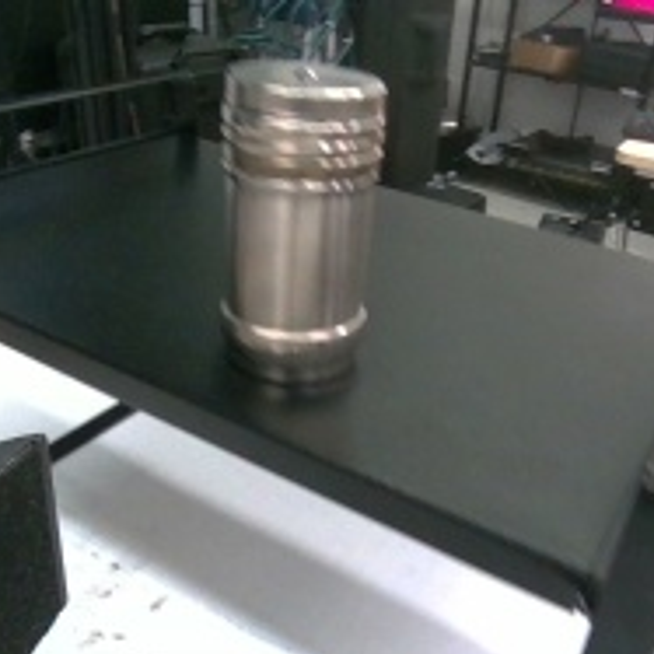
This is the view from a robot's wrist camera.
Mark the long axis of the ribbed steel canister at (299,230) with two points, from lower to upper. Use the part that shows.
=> (298,383) and (300,63)
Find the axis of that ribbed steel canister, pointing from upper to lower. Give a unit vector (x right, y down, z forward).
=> (-0.03, 0.89, 0.45)
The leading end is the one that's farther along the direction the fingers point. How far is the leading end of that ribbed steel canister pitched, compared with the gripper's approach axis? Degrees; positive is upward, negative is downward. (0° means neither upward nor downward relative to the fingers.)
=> -75
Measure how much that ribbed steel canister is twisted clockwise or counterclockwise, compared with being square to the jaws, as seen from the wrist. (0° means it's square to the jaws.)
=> 2 degrees CW.
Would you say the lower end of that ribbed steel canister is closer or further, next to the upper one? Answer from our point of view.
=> Further.
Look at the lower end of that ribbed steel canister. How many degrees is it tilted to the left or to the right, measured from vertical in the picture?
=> 0 degrees.
